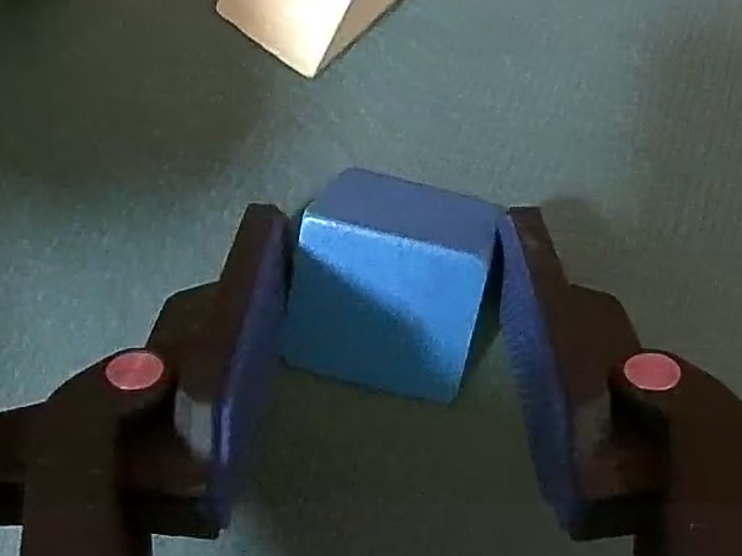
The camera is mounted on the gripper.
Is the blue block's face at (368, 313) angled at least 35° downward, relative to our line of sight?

No

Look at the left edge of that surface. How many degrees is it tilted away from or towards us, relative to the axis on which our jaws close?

9° away

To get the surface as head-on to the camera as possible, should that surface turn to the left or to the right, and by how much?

Turn it 11° right

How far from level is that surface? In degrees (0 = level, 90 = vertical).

43°

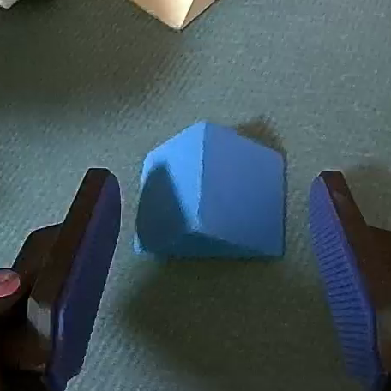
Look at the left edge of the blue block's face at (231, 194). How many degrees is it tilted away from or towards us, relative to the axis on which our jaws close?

34° towards

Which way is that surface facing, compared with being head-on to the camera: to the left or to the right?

Right

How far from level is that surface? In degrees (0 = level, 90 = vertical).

41°

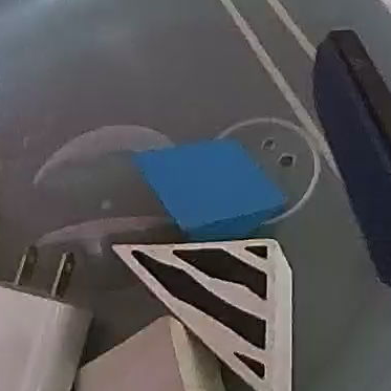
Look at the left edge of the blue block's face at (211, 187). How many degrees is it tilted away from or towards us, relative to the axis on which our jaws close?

18° towards

